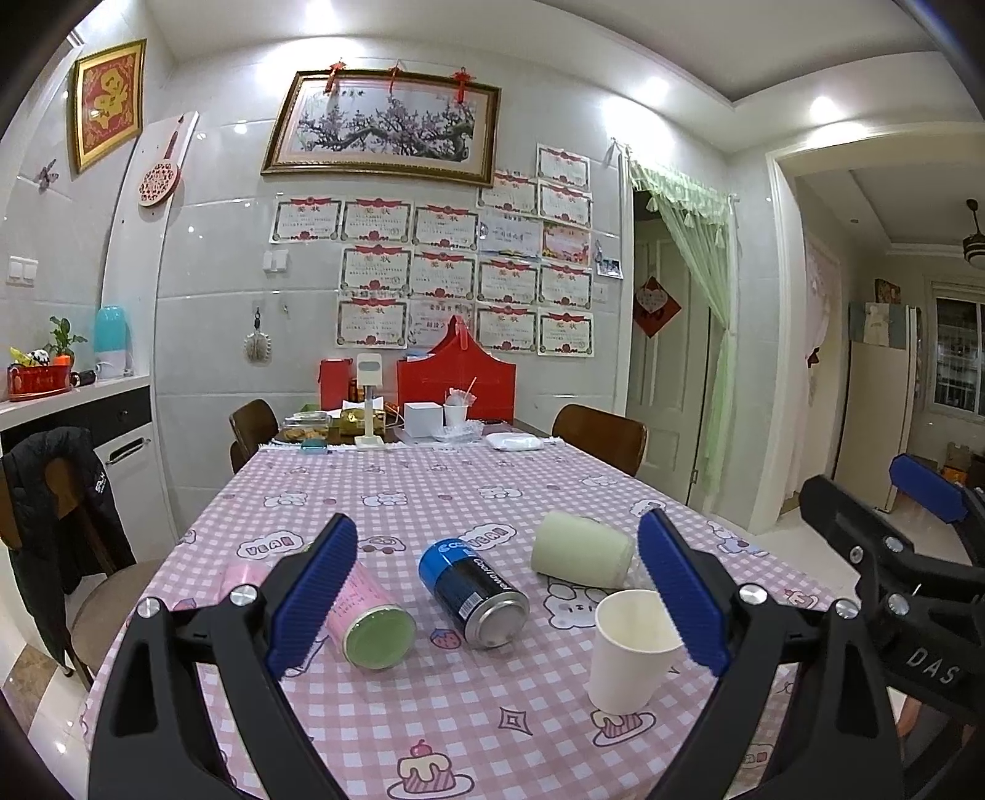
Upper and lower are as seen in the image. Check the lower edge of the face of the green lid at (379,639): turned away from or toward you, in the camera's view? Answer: away from me
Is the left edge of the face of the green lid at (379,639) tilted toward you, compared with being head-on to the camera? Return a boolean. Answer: true
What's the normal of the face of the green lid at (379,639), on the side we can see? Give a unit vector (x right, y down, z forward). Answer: [0.70, 0.08, -0.71]
